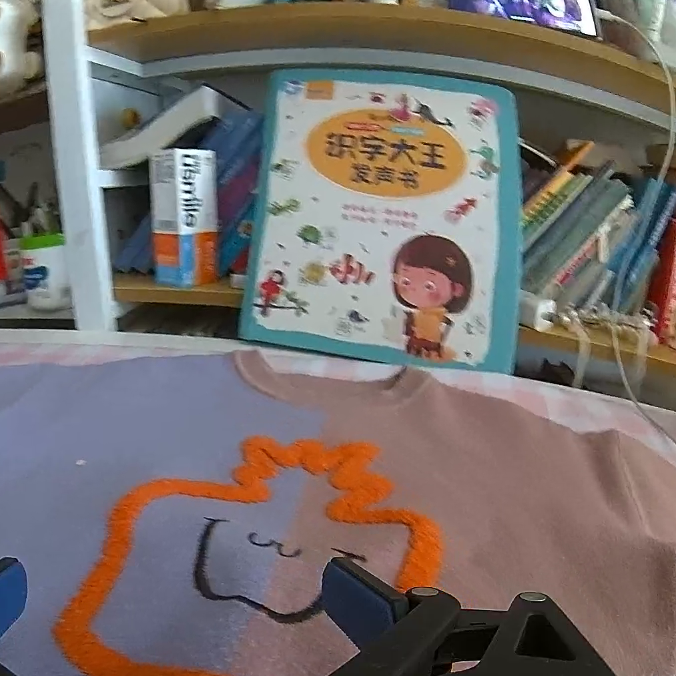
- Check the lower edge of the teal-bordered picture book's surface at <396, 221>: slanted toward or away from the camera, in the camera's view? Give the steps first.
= Normal (right, down, forward): x=-0.15, y=-0.08, z=-0.99
Result: Toward the camera.
